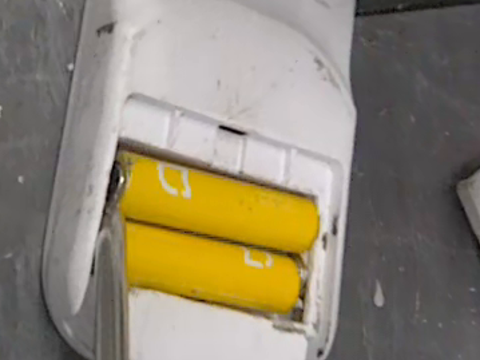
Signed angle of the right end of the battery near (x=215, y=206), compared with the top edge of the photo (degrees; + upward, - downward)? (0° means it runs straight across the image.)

-14

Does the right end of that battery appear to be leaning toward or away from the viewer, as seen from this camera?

away from the viewer

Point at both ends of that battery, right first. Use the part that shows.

(x=318, y=232) and (x=114, y=181)

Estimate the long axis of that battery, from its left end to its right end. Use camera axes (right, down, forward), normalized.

(0.88, 0.21, 0.43)

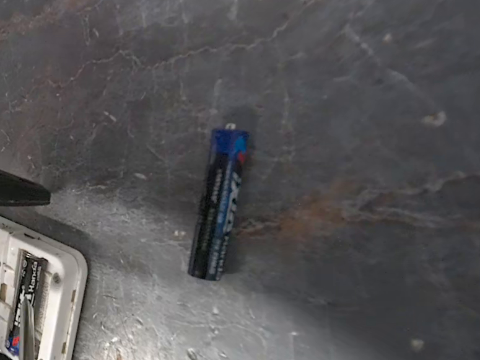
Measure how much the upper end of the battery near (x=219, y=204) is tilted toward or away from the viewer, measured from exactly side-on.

toward the viewer by 3 degrees

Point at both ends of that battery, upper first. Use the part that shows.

(x=235, y=124) and (x=202, y=279)

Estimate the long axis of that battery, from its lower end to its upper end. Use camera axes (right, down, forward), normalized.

(0.18, -0.98, 0.01)

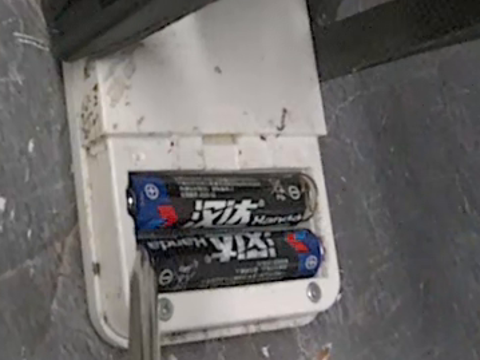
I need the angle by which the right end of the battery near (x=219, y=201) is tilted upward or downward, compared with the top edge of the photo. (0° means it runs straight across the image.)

upward by 1 degree

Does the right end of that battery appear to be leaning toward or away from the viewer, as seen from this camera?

away from the viewer

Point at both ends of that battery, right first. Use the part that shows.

(x=313, y=200) and (x=126, y=202)

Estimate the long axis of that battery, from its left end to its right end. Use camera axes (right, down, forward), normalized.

(0.77, 0.00, 0.64)

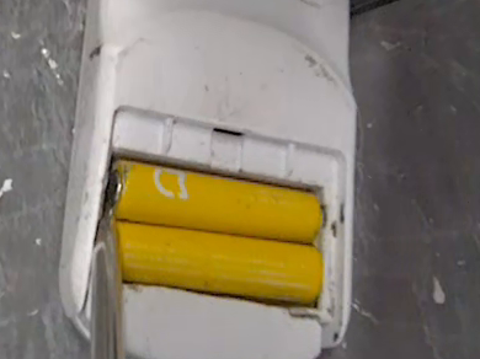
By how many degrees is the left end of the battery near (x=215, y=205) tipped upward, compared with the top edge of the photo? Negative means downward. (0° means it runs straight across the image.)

9

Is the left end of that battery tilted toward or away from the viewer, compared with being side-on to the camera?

toward the viewer

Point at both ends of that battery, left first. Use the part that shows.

(x=111, y=189) and (x=323, y=221)

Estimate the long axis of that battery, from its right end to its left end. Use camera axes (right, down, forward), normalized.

(-0.92, -0.14, -0.38)

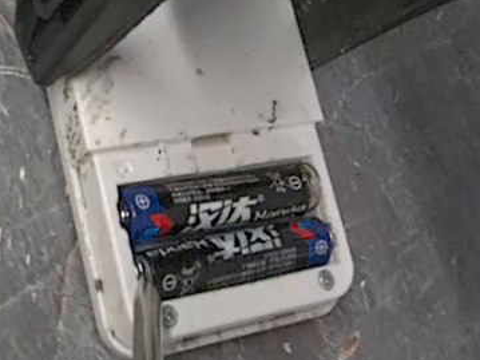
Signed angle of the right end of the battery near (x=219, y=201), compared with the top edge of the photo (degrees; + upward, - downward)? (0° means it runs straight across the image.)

10

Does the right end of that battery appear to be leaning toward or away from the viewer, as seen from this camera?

away from the viewer

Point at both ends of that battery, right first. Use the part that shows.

(x=319, y=184) and (x=120, y=218)

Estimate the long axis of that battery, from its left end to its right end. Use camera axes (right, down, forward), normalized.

(0.83, -0.13, 0.54)

